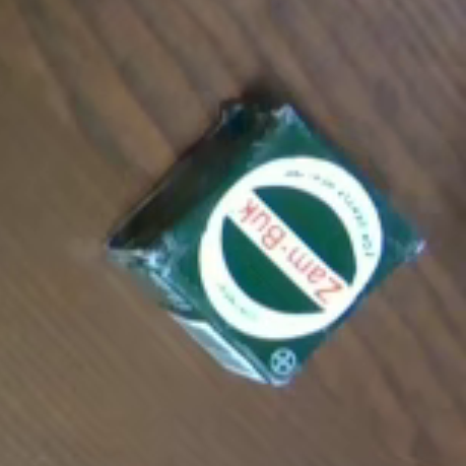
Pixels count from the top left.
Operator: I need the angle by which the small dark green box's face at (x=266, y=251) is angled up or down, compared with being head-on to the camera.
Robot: 12° down
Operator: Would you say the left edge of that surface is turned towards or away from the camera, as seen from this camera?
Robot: towards the camera
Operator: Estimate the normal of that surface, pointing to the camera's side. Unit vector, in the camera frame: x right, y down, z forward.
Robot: (0.59, 0.15, -0.79)
